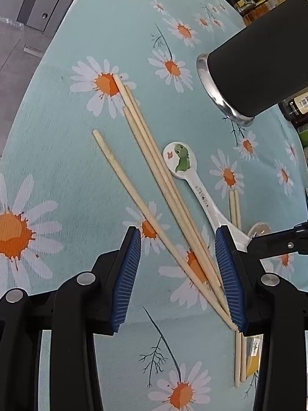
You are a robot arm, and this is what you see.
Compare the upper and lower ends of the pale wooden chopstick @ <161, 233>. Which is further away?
the lower end

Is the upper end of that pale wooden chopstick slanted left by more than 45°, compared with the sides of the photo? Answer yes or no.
no

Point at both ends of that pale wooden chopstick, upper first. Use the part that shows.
<93, 130> and <235, 329>

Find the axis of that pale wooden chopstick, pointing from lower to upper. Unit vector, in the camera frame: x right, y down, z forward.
(-0.56, -0.82, -0.15)

